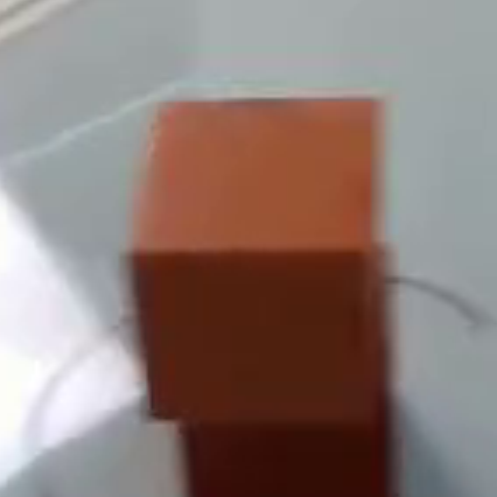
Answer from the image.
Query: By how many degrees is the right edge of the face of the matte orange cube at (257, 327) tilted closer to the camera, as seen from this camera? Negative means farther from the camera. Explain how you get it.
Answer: Normal (right, down, forward): x=-0.07, y=0.61, z=-0.79
Result: 5
